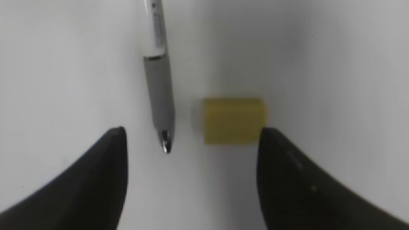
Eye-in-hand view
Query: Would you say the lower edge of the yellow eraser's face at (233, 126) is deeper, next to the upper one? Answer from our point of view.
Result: yes
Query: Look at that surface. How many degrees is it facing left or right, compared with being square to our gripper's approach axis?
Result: 2° left
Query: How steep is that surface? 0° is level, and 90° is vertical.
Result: 1°
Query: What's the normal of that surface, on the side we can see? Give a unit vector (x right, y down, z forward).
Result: x=0.01, y=0.42, z=-0.91
